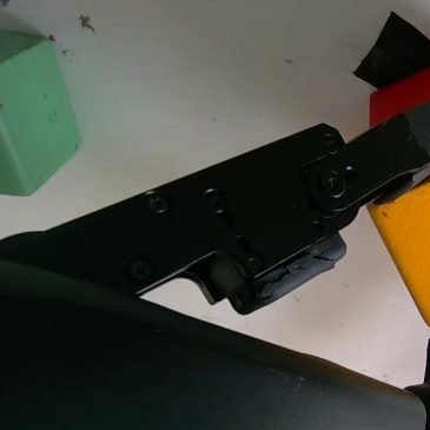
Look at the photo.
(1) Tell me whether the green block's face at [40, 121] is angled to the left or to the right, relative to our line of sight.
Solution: right
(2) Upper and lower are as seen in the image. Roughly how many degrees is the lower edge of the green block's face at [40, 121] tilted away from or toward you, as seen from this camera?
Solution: away by 5°
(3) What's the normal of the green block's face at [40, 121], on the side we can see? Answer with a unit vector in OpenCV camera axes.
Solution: x=0.97, y=0.09, z=-0.21
